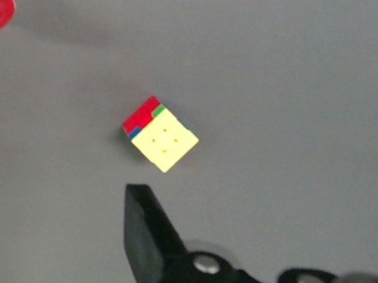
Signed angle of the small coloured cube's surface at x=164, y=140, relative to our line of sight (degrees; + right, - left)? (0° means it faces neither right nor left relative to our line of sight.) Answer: 15
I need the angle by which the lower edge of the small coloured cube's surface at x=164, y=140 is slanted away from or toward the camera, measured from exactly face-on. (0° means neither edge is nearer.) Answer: away by 22 degrees
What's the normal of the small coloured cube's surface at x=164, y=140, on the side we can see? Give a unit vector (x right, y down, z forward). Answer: (0.29, 0.36, -0.89)
